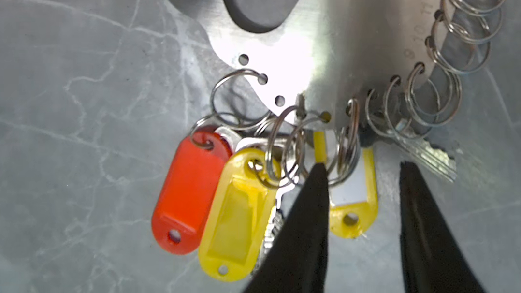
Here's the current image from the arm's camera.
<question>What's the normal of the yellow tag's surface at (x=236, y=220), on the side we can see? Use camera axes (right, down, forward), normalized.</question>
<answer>x=-0.27, y=0.35, z=-0.90</answer>
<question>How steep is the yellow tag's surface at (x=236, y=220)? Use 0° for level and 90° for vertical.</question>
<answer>6°</answer>
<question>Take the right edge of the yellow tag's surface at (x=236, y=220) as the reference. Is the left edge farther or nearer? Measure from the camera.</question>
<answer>farther</answer>
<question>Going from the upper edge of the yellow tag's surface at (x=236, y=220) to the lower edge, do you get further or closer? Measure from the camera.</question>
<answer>further</answer>
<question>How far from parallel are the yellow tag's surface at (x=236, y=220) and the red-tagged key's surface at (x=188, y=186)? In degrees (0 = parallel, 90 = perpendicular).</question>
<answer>5°</answer>
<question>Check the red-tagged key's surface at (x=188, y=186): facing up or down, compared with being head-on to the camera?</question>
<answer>down</answer>
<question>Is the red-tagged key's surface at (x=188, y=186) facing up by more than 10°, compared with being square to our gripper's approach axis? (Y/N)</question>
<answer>Y</answer>
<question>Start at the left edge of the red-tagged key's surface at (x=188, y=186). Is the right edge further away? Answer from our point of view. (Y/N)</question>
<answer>N</answer>
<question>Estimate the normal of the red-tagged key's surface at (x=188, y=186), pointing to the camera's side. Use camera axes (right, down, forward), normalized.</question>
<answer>x=-0.33, y=0.38, z=-0.86</answer>
